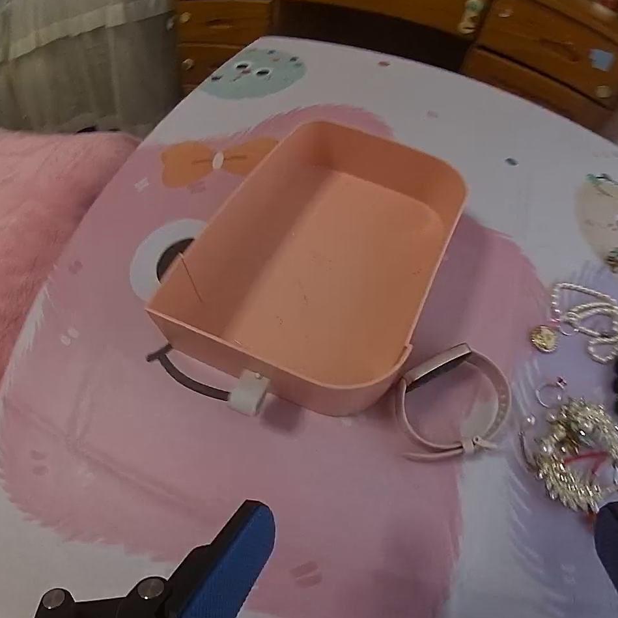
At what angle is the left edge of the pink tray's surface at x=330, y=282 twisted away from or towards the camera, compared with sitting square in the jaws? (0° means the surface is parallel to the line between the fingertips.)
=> Towards by 14°.
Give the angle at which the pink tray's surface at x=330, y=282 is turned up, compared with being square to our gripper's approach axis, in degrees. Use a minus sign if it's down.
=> 33
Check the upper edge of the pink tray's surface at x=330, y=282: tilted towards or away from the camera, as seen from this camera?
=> Away.
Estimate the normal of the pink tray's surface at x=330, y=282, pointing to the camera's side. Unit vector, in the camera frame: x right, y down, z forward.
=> x=-0.03, y=-0.46, z=-0.89
